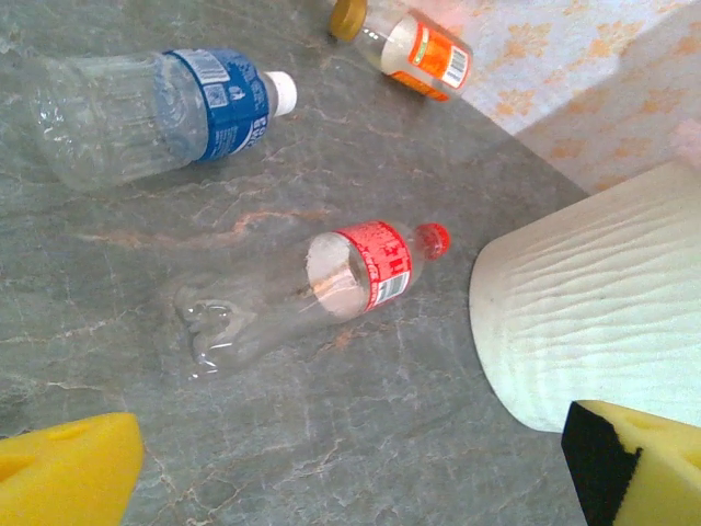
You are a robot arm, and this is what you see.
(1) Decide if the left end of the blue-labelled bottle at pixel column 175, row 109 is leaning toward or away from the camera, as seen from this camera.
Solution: Toward the camera
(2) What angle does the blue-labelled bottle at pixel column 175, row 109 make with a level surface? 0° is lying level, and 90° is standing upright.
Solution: 0 degrees
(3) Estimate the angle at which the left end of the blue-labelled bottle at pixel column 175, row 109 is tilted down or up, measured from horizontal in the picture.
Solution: Down by 9 degrees
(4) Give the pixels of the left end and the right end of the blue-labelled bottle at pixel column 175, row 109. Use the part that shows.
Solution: column 34, row 131 and column 296, row 90
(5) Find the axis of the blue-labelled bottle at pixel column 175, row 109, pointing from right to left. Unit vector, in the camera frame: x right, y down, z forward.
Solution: [-0.63, 0.38, -0.68]
